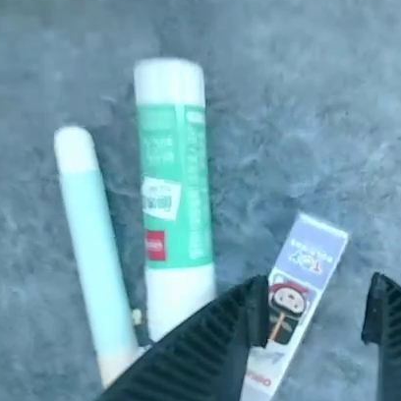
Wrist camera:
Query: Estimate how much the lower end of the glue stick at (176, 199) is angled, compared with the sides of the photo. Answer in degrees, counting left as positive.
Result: -3
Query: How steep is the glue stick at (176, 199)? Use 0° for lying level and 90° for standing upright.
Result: 1 deg.
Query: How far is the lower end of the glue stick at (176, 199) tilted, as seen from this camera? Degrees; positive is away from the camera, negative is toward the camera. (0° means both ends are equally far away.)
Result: 0
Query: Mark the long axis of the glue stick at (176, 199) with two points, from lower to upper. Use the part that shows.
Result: (183, 337) and (167, 58)
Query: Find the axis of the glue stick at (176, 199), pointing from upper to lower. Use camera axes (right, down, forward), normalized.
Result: (0.05, 1.00, 0.00)
